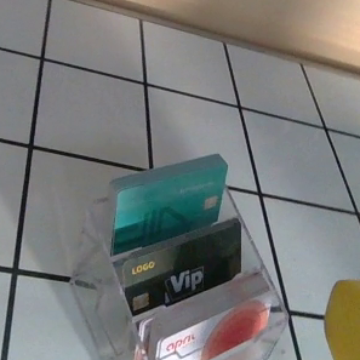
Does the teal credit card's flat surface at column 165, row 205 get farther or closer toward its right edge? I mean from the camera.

farther

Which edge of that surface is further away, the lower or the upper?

the lower edge

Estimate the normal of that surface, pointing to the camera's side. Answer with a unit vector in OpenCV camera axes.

(0.63, 0.39, -0.67)

